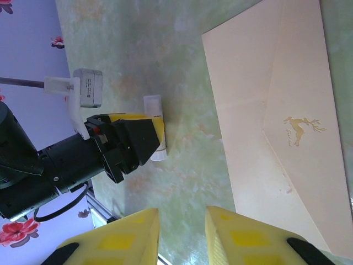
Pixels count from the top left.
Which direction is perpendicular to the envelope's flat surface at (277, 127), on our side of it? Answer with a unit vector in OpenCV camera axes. (-0.75, 0.21, -0.63)
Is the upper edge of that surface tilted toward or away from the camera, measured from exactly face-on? toward
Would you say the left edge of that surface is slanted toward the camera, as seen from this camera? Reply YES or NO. NO
